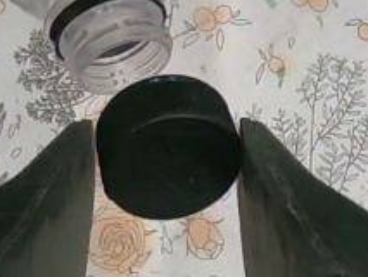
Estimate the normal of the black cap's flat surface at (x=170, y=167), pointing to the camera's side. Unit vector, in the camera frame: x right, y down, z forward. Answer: (0.11, 0.62, -0.78)
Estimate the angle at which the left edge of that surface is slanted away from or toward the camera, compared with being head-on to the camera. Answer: toward the camera by 7°
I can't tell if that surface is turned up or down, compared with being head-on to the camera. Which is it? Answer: down
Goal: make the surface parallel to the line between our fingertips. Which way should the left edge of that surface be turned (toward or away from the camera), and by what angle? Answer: turn it away from the camera by 6°
